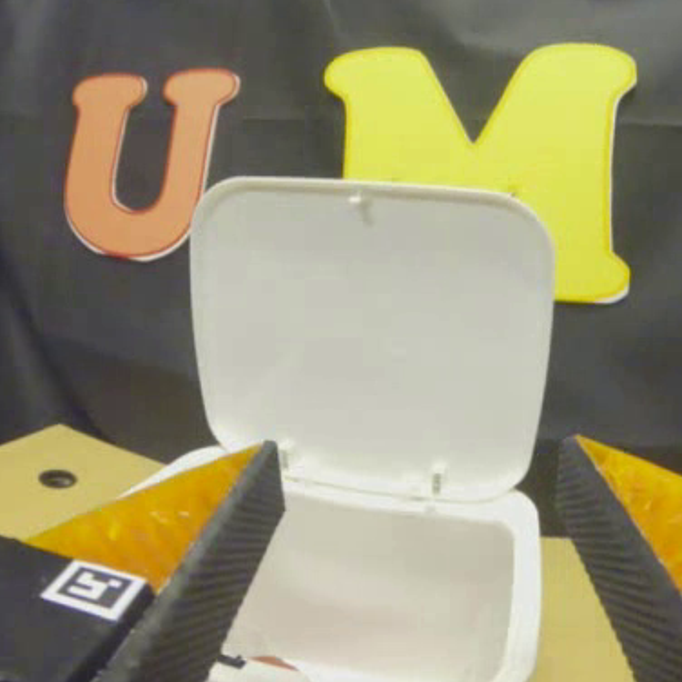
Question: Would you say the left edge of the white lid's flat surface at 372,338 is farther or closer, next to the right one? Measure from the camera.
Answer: Farther

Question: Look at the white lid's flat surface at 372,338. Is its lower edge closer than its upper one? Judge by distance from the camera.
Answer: No

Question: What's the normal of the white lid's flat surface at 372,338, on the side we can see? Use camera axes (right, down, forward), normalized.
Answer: x=-0.32, y=0.38, z=-0.87

